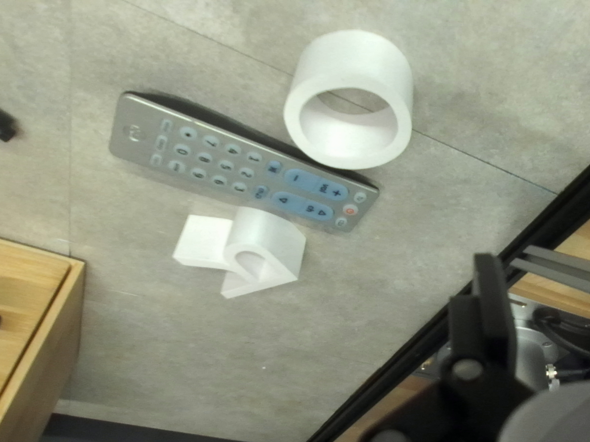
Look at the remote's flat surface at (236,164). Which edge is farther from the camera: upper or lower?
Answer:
the lower edge
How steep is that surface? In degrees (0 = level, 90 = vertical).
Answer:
5°
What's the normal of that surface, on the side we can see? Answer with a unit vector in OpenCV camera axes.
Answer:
x=-0.09, y=0.73, z=-0.67
